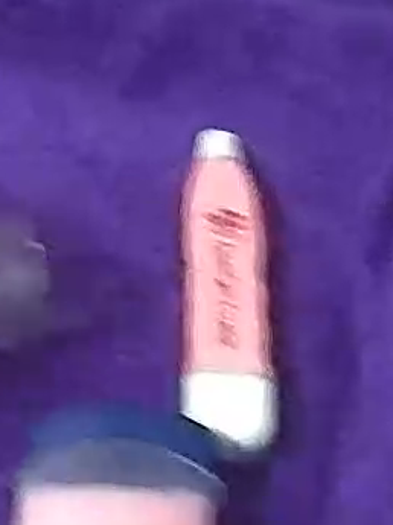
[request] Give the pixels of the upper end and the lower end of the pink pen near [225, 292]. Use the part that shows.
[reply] [218, 130] and [230, 455]
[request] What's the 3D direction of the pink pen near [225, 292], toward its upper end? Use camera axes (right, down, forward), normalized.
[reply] x=-0.01, y=-0.75, z=0.67
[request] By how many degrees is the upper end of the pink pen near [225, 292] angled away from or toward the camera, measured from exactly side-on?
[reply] 41° away.
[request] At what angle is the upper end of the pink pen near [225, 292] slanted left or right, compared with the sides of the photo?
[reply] 2° left.
